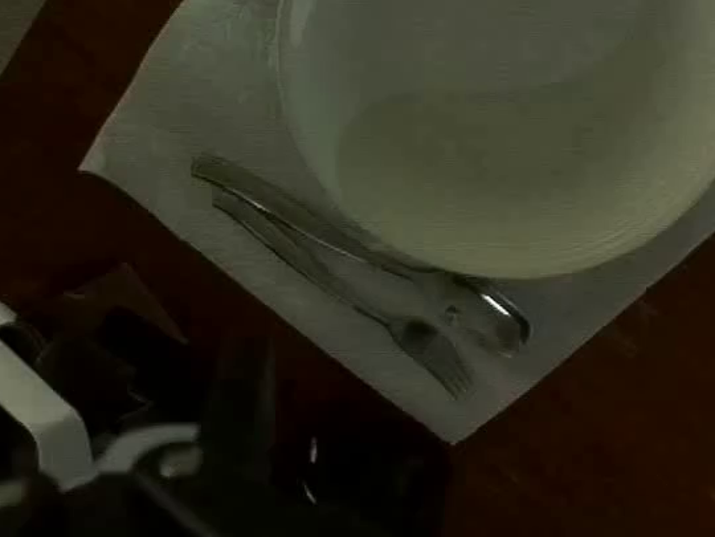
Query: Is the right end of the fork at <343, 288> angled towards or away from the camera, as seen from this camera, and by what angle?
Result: 8° away
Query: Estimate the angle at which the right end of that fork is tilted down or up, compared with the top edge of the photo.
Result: 36° down
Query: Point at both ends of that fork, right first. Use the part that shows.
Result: <474, 381> and <212, 194>
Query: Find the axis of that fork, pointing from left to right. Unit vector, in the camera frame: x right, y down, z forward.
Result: x=0.80, y=0.58, z=0.13
